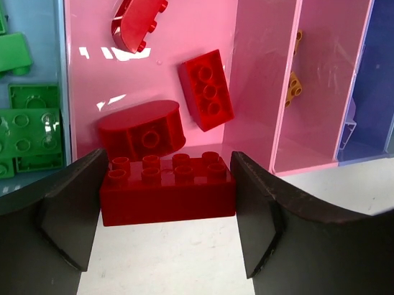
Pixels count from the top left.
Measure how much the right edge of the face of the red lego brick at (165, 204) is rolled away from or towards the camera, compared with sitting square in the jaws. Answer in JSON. {"direction": "away", "degrees": 5}
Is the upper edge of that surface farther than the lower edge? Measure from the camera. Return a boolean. False
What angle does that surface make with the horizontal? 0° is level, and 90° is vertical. 19 degrees
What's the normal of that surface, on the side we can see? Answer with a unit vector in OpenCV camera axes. x=0.13, y=0.37, z=-0.92
